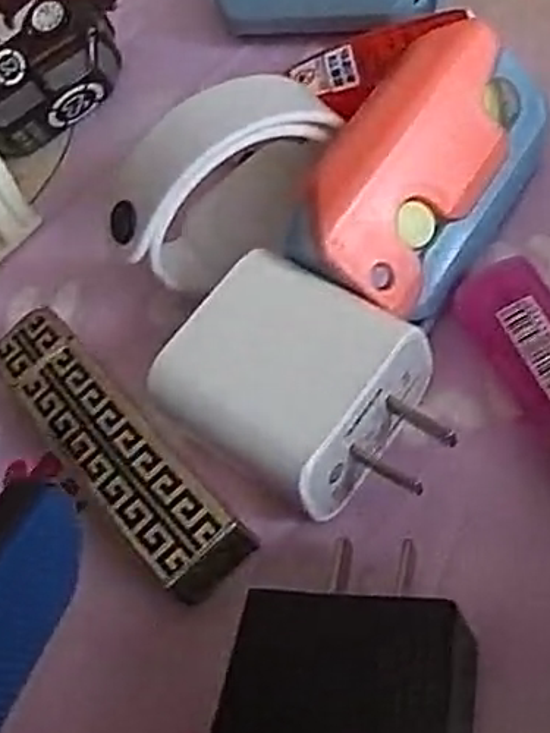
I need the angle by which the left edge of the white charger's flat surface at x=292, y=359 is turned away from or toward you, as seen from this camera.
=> 15 degrees away
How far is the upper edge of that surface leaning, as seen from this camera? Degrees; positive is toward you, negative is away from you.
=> -30
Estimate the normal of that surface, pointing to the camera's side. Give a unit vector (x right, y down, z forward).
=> (-0.25, -0.48, -0.84)
